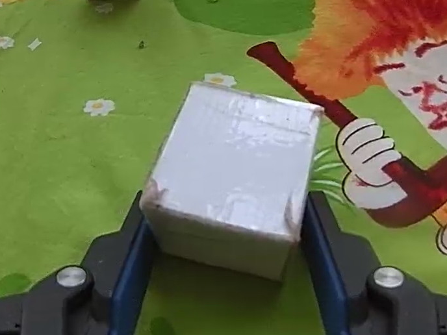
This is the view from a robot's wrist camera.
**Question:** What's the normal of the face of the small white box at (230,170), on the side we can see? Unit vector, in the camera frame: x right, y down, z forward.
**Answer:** [-0.06, -0.50, -0.86]

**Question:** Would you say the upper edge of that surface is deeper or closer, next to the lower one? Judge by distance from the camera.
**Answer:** Deeper

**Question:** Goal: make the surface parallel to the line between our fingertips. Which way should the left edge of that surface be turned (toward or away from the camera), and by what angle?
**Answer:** Turn it toward the camera by 3°

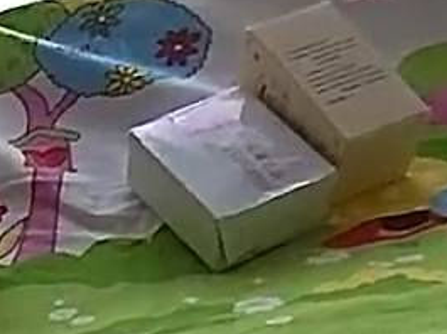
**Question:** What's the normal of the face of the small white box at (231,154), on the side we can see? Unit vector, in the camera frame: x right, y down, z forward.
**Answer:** [-0.01, -0.77, -0.64]

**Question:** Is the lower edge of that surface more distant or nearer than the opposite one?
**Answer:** Nearer

